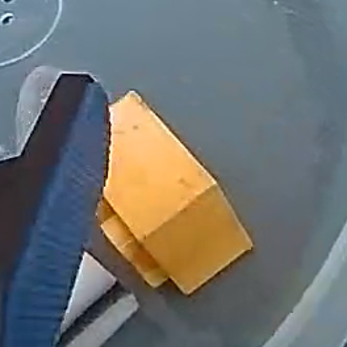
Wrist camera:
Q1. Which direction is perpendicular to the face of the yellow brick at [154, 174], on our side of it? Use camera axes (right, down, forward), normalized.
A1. [-0.33, -0.43, -0.84]

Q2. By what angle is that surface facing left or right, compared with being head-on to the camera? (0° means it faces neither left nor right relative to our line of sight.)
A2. left by 23°

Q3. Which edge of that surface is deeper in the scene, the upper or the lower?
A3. the upper edge

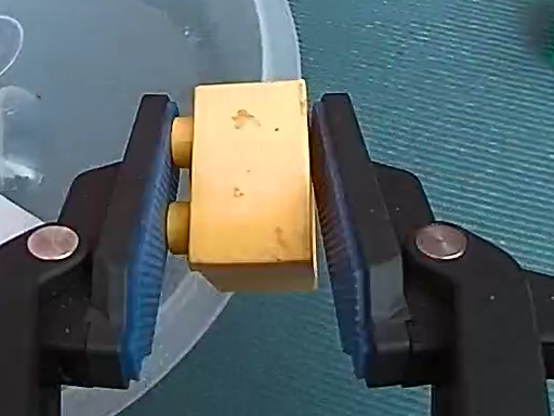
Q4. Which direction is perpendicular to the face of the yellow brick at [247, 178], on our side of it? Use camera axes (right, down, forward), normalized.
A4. [-0.05, -0.36, -0.93]

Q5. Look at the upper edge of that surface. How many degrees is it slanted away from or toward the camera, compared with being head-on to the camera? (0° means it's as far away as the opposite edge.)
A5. away from the camera by 24°

